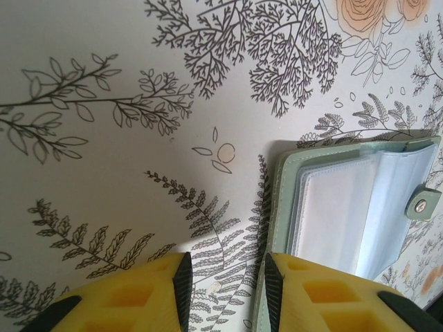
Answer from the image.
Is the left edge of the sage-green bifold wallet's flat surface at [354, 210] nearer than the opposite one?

Yes

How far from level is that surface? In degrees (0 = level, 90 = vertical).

2°

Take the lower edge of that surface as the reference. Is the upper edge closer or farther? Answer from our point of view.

Closer

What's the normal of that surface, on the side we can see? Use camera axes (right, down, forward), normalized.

x=0.53, y=0.34, z=-0.78

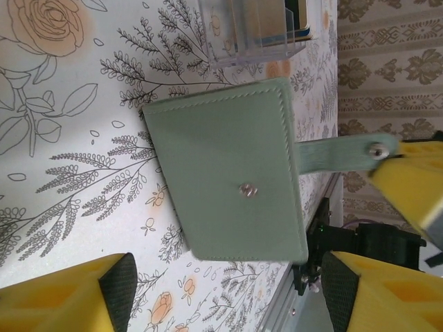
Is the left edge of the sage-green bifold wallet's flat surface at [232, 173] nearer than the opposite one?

No

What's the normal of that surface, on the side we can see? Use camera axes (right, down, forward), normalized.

x=-0.28, y=0.46, z=-0.85

